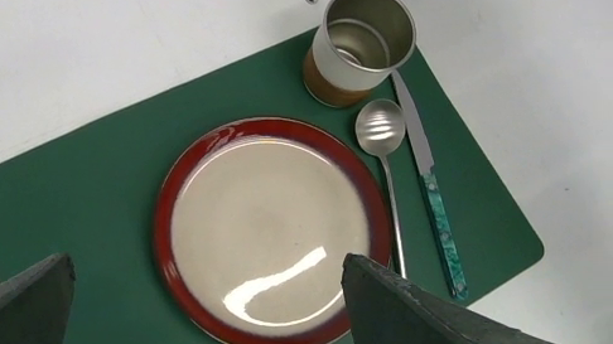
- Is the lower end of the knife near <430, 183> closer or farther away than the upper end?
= closer
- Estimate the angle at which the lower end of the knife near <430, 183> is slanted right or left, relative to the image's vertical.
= right by 16 deg
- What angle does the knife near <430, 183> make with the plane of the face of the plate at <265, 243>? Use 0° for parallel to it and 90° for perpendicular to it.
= 2 deg
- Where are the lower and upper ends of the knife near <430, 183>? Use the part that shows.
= <462, 299> and <398, 70>
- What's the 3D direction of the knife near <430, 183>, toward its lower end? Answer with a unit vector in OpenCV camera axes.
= x=0.21, y=0.94, z=-0.28
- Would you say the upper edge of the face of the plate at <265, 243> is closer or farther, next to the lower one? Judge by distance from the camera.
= farther
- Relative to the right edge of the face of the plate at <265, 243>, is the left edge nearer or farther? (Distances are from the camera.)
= nearer
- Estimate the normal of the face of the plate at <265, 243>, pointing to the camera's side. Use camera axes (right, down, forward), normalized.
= x=0.29, y=-0.30, z=-0.91
